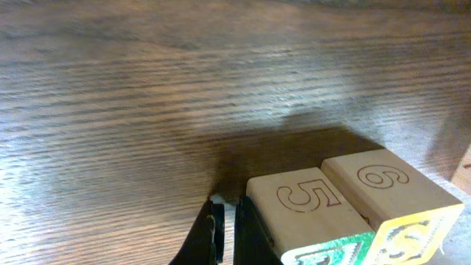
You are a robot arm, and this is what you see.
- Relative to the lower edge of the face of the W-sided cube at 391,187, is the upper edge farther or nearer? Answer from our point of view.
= farther
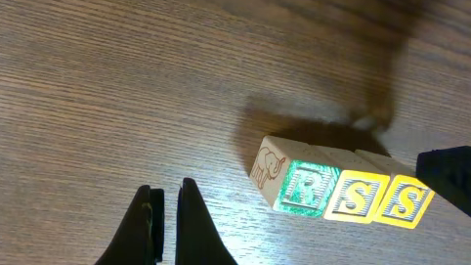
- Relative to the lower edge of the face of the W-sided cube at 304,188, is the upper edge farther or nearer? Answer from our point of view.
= nearer
